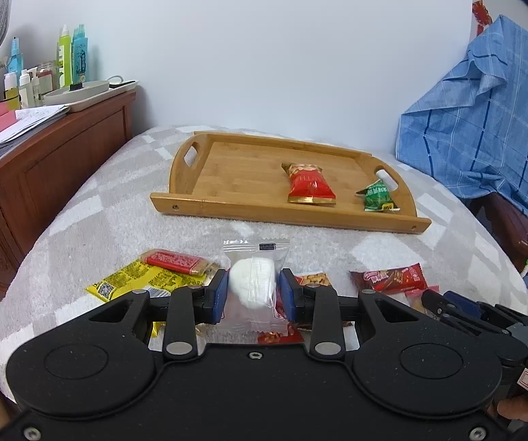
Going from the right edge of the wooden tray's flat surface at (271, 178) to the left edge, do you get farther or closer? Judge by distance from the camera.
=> closer
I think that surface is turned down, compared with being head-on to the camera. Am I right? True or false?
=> false
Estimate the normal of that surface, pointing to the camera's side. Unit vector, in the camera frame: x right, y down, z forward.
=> (0.12, -0.81, -0.58)
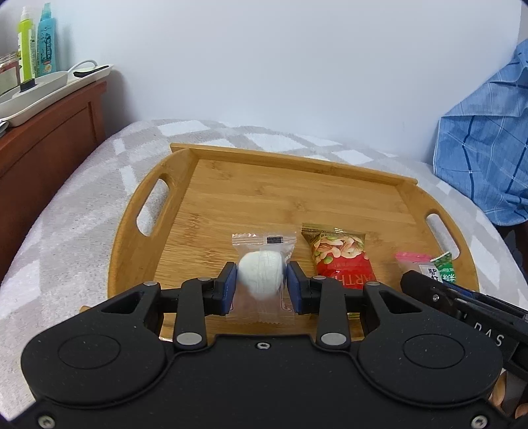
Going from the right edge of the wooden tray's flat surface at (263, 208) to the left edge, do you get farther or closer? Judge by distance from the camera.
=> closer
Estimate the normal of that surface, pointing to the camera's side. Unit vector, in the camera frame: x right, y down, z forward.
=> (0.14, -0.73, -0.67)
